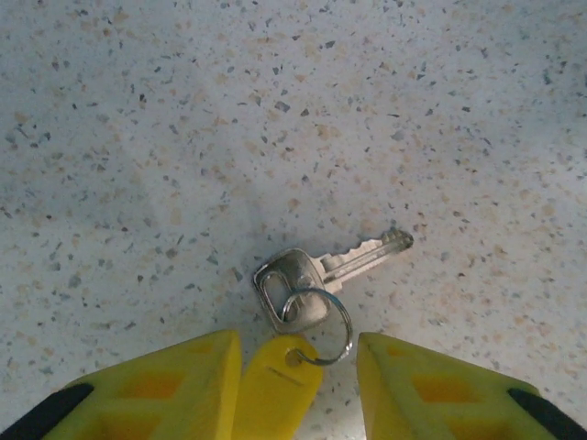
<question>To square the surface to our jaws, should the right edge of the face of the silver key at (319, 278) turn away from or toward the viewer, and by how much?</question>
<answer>Turn it toward the viewer by 7 degrees</answer>
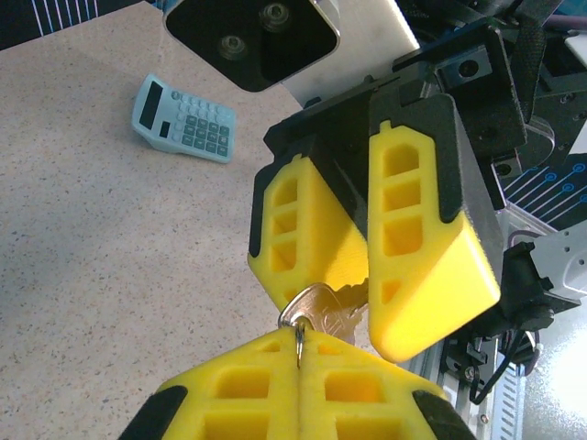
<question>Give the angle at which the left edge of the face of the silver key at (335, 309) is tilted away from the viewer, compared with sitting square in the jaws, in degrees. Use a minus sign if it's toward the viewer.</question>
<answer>-55</answer>
